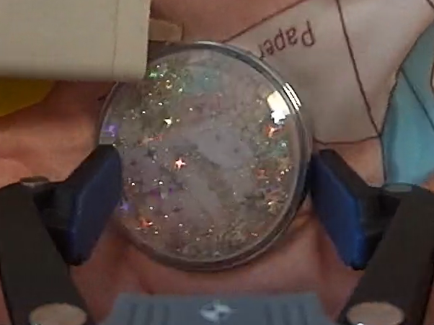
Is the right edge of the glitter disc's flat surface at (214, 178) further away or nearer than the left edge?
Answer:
nearer
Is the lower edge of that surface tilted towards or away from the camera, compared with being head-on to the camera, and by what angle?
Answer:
away by 6 degrees
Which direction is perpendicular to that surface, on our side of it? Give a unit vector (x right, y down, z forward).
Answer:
[-0.24, 0.07, -0.97]
